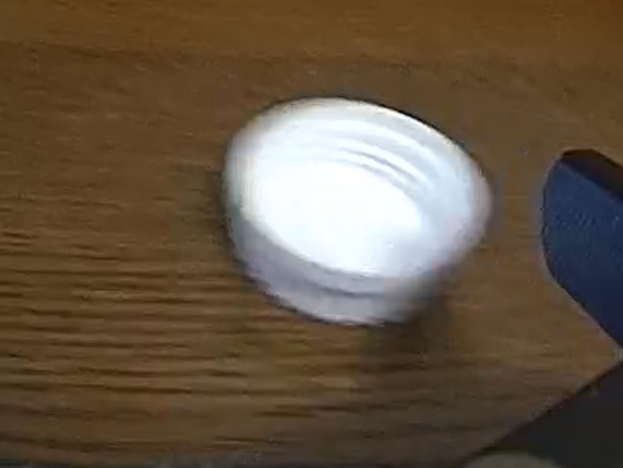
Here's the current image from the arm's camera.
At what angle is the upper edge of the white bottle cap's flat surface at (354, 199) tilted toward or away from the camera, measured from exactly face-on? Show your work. Normal (right, down, forward): [0.17, -0.63, -0.75]
Result: 42° away
